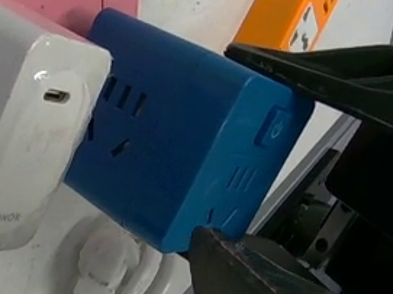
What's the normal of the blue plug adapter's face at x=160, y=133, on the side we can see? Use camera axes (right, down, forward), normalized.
[-0.39, -0.05, -0.92]
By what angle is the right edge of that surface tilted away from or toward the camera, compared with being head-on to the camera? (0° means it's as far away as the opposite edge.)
27 degrees toward
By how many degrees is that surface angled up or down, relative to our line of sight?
4 degrees up
